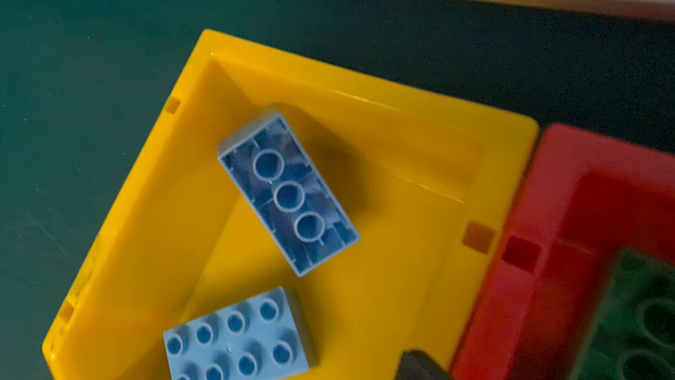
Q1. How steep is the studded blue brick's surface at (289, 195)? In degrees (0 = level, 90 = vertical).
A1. 23°.

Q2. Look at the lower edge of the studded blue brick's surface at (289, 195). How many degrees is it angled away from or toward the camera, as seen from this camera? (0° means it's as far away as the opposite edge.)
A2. 4° away.

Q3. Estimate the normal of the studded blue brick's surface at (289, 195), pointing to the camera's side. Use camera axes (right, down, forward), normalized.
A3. (0.09, 0.05, -0.99)

